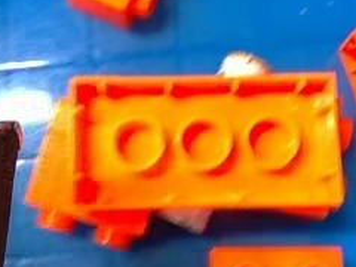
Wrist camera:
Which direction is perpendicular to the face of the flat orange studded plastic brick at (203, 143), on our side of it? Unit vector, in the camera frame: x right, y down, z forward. (0.02, -0.27, -0.96)
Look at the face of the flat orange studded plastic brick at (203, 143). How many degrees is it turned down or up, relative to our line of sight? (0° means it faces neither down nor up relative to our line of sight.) 15 deg up.
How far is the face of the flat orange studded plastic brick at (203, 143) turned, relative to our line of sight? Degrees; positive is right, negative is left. 4
